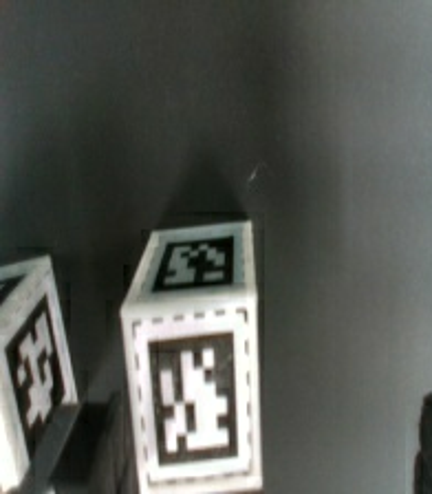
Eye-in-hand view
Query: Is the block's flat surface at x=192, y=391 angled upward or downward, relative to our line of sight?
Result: downward
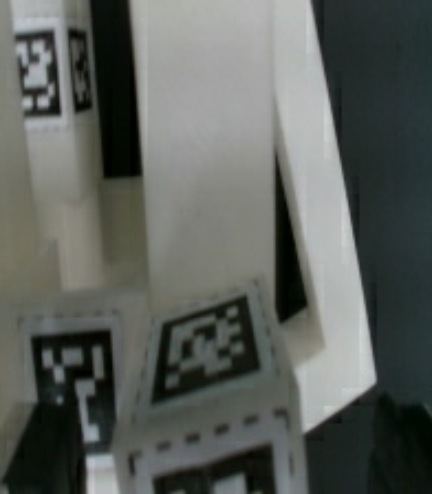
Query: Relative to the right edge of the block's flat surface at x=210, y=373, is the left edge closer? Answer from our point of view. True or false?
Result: false
